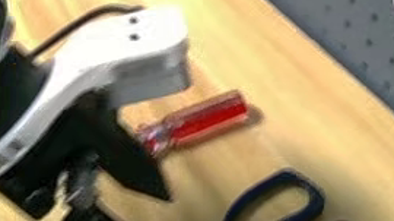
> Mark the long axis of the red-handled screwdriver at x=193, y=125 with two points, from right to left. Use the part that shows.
x=247, y=104 and x=140, y=145
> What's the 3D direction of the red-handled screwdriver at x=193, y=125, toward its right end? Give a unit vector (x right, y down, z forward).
(0.91, -0.34, 0.25)
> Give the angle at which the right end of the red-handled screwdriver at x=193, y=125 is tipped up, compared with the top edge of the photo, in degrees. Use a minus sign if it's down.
21
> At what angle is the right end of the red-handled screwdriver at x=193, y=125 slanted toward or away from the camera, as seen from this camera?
14° away
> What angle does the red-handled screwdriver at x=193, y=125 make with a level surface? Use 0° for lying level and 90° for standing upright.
0°
